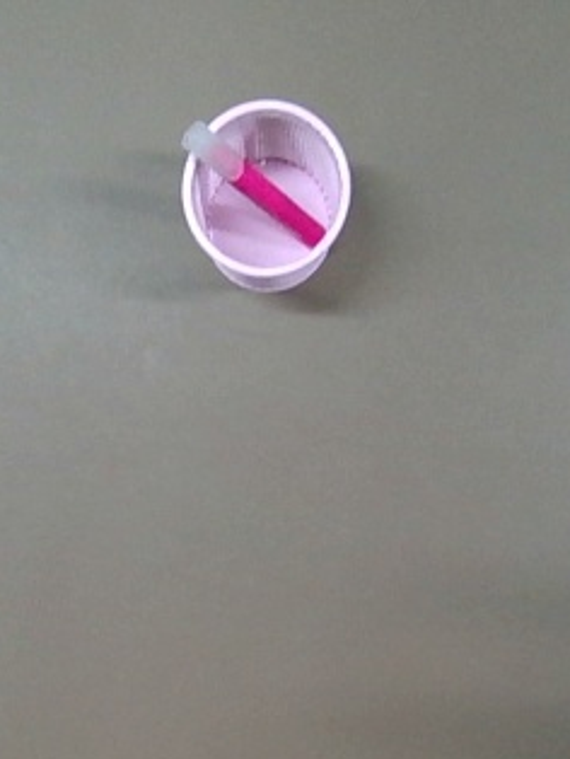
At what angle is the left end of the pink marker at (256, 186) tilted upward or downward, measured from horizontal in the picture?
up by 39 deg
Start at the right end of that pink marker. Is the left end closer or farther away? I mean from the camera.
closer
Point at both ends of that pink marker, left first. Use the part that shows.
(188, 130) and (321, 240)
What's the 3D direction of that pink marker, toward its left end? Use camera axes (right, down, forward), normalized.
[-0.56, -0.31, -0.77]
